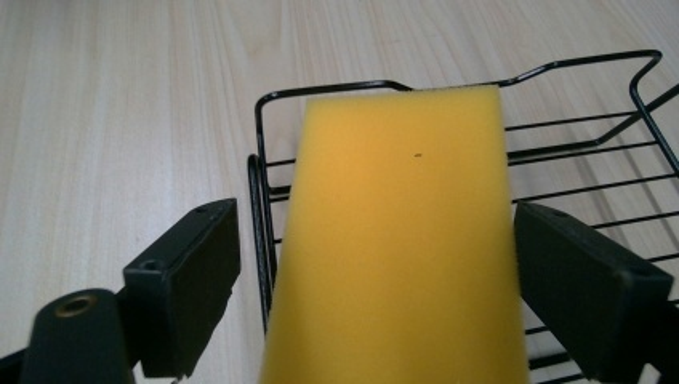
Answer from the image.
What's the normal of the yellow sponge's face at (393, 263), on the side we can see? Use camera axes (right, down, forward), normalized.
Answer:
x=-0.01, y=-0.43, z=-0.90
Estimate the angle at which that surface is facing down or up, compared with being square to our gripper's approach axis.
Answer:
44 deg up
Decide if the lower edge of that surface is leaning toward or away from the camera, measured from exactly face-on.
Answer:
toward the camera
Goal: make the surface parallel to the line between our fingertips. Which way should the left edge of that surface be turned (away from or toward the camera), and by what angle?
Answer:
turn it 1 deg toward the camera
